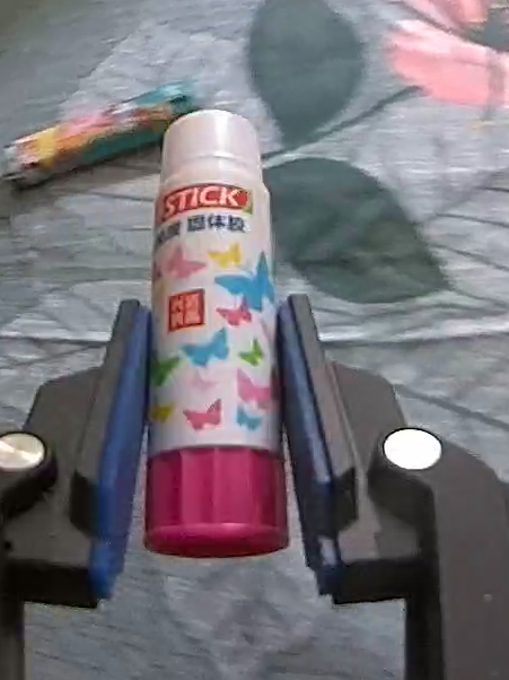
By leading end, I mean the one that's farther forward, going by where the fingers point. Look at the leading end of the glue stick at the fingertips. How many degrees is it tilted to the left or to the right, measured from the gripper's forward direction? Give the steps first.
Ends: upper (215, 110); lower (216, 558)
Axis, lower to upper (right, down, forward): [-0.03, -0.92, 0.38]
Fingers: [-0.05, -0.52, 0.85]
Result: 0°
